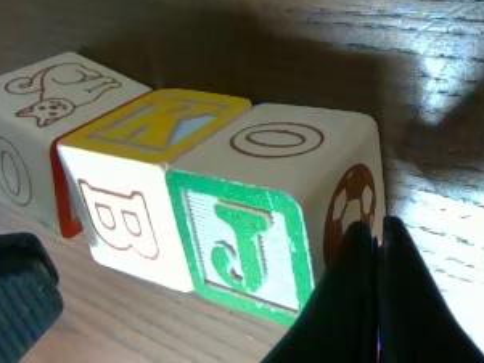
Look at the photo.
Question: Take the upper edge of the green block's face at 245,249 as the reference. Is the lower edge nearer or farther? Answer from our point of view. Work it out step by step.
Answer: Normal (right, down, forward): (-0.57, 0.49, -0.66)
Result: Farther

